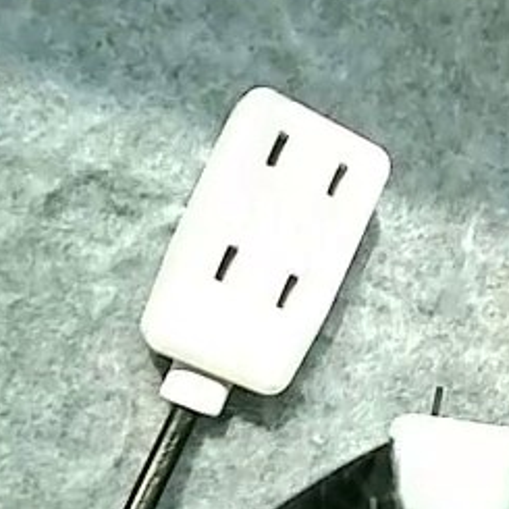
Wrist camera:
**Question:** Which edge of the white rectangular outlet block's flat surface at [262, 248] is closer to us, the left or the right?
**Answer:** left

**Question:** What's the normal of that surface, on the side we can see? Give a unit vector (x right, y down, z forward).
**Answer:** (0.16, 0.01, -0.99)

